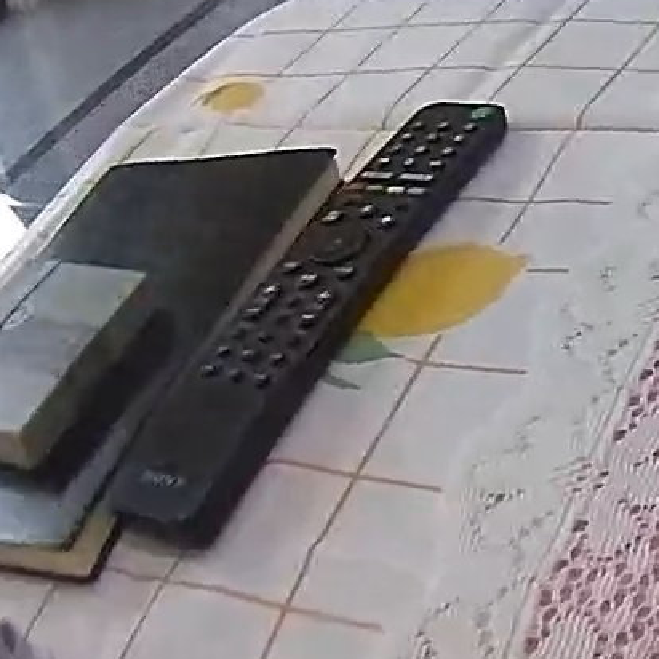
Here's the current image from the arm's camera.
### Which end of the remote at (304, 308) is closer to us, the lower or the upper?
The lower end.

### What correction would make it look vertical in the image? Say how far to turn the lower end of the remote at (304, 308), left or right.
Turn it right by 38°.

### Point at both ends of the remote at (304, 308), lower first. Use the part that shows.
(144, 538) and (487, 94)

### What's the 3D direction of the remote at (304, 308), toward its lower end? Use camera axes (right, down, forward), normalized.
x=-0.52, y=0.63, z=-0.57

